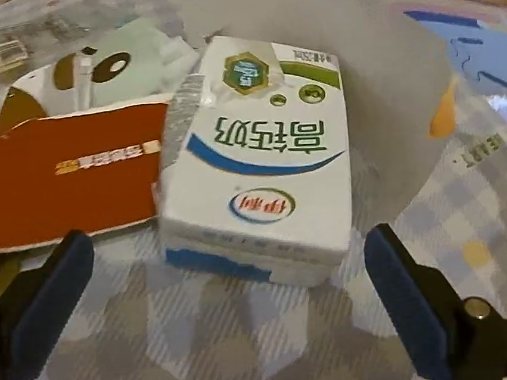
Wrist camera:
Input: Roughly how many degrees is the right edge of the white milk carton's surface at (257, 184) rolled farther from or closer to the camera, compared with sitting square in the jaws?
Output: Farther from the camera by 2°
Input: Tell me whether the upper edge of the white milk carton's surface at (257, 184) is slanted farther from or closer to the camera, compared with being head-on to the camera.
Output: Farther from the camera
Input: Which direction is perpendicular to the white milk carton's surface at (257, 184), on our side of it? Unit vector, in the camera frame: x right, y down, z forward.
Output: (0.09, -0.63, -0.77)
